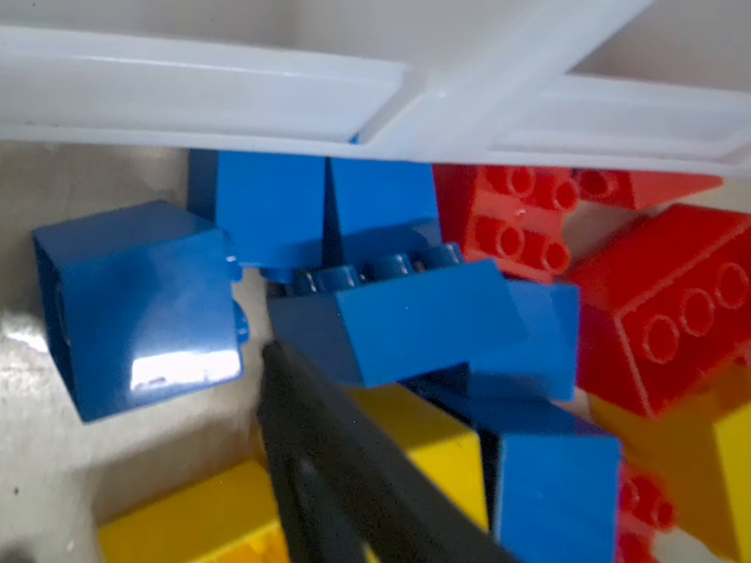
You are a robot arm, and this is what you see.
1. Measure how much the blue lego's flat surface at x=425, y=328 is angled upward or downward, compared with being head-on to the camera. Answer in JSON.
{"direction": "up", "degrees": 1}
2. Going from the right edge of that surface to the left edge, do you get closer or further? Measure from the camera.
Closer.
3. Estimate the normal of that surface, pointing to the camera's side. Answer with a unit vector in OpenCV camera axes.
[0.63, -0.05, -0.78]
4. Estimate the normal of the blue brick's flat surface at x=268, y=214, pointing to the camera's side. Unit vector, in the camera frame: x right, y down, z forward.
[0.65, 0.24, -0.72]
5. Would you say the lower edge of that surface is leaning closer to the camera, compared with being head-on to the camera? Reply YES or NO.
NO
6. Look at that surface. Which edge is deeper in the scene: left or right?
The right edge.
